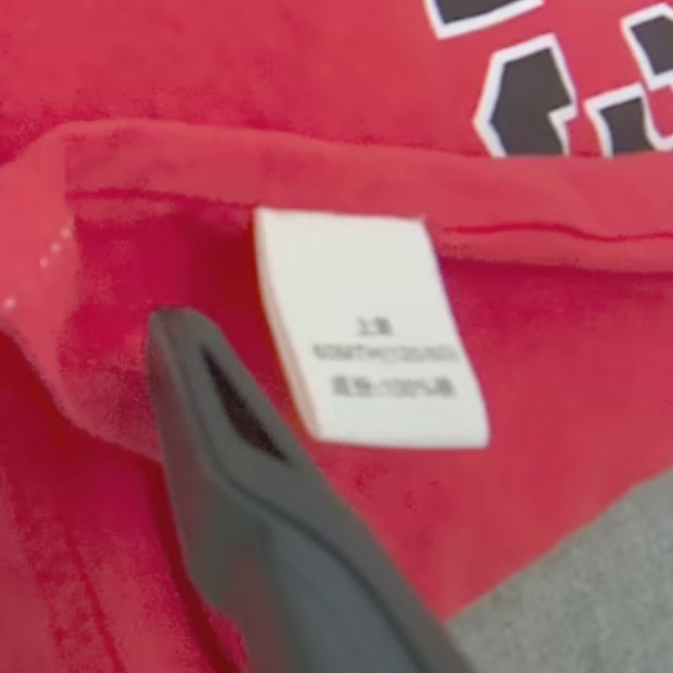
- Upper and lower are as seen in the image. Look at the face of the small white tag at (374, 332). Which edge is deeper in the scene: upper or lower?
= Upper
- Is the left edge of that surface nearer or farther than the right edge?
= Nearer
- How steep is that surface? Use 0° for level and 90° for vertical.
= 18 degrees
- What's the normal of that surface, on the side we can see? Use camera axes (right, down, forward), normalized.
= [0.52, -0.44, -0.73]
